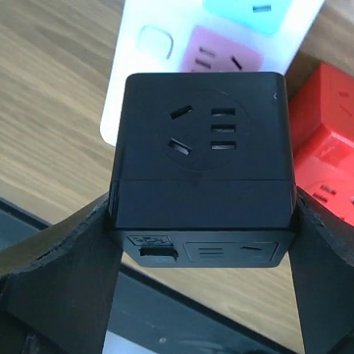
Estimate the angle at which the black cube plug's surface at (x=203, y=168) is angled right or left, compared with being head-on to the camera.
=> 4° left.
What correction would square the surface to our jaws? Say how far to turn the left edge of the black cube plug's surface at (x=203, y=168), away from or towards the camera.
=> Turn it 1° towards the camera.
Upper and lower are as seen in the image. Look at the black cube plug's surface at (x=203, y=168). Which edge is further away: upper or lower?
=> The upper edge.
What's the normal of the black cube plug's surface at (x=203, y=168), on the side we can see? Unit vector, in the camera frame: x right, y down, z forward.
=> x=-0.12, y=-0.32, z=-0.94
